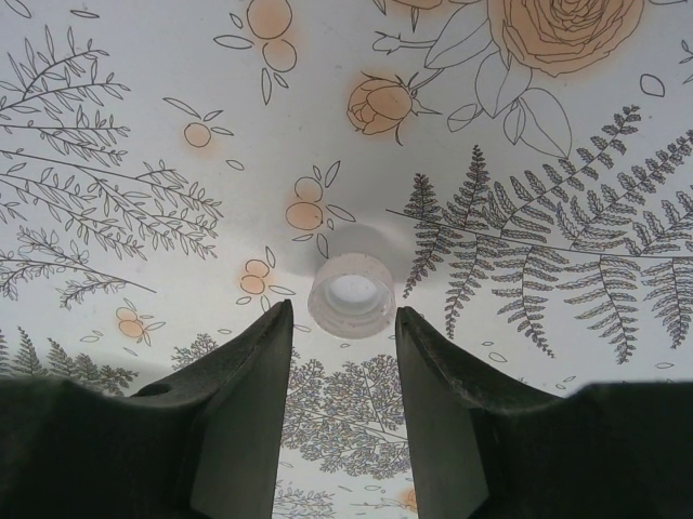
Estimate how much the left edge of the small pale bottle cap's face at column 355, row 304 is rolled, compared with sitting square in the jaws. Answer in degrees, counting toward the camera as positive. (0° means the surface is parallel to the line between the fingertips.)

7

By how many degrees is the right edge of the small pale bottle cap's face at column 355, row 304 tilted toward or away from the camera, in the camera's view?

8 degrees away

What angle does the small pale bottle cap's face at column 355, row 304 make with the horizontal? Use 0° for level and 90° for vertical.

31 degrees

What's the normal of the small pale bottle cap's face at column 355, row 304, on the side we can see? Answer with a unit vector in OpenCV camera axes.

(0.11, 0.03, -0.99)

